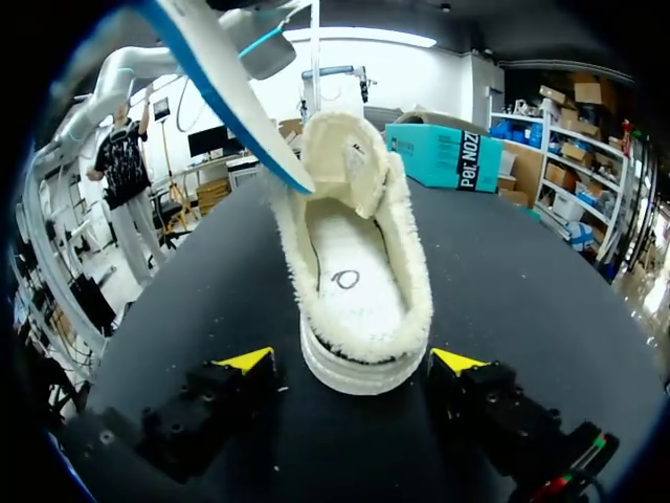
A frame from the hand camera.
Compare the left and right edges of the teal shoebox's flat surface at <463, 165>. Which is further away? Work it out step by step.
Normal (right, down, forward): x=0.08, y=0.53, z=-0.84
Result: right

